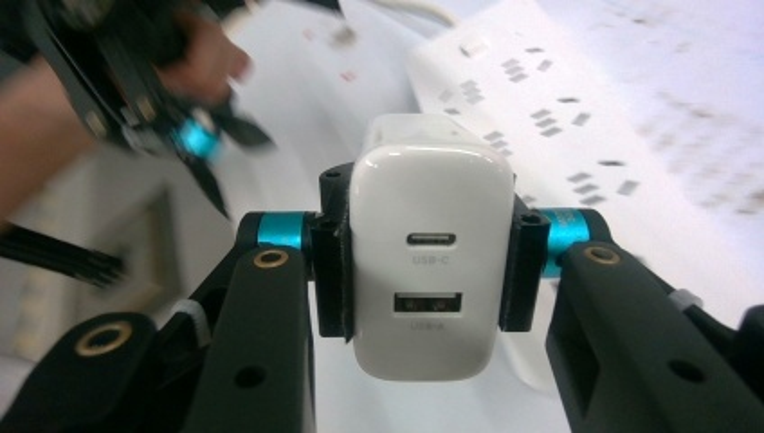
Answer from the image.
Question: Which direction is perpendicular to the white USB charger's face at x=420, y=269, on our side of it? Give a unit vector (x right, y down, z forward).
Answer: x=-0.04, y=0.34, z=-0.94

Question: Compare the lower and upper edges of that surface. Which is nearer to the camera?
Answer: the upper edge

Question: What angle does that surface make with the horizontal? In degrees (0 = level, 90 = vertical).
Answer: 52°

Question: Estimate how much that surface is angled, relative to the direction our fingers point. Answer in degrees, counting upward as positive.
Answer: -2

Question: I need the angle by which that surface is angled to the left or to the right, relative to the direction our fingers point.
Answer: to the left by 3°

